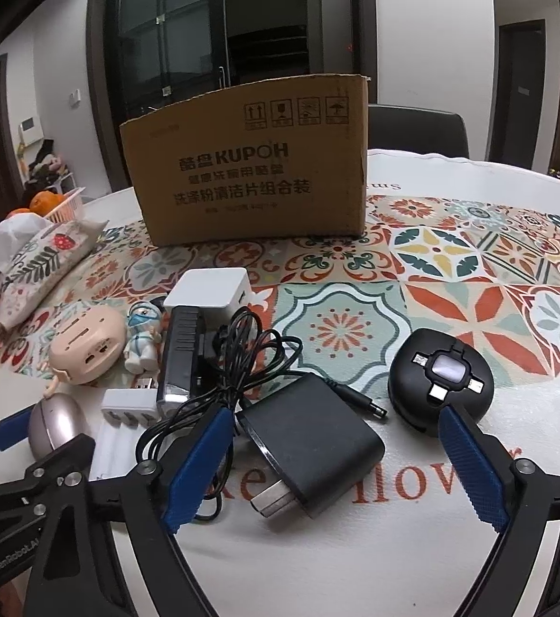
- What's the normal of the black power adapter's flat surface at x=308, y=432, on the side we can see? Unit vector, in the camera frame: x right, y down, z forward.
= x=-0.09, y=-0.77, z=-0.63
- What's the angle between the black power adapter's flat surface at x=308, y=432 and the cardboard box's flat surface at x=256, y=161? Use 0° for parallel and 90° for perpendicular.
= 84°
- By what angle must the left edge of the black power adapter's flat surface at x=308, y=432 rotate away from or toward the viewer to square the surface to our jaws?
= turn it away from the viewer by 2°
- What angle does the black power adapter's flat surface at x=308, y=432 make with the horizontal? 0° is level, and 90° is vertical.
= 5°
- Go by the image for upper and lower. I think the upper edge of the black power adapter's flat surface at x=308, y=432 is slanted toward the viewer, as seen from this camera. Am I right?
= nope
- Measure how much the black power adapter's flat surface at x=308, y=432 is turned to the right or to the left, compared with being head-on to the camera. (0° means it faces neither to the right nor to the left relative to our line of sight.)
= left by 2°
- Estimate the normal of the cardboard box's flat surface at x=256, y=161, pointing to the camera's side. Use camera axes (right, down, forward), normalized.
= x=-0.20, y=0.70, z=-0.68
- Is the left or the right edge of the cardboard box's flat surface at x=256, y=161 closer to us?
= right
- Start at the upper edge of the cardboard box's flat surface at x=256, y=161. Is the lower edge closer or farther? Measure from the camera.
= farther
